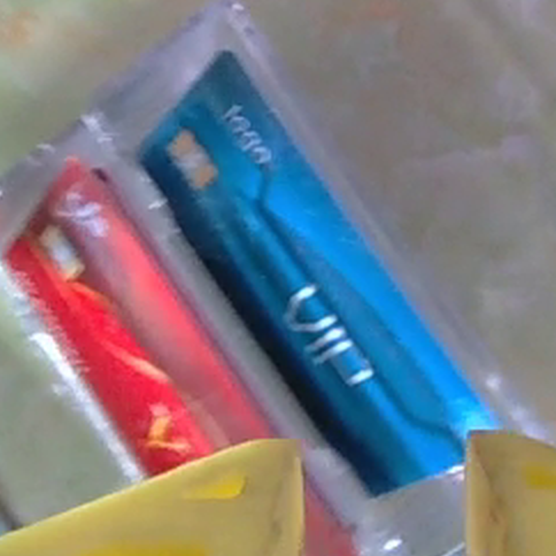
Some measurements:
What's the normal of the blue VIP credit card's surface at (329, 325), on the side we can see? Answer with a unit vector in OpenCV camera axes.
x=-0.41, y=0.21, z=-0.89

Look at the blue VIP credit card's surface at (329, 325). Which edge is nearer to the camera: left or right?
Right

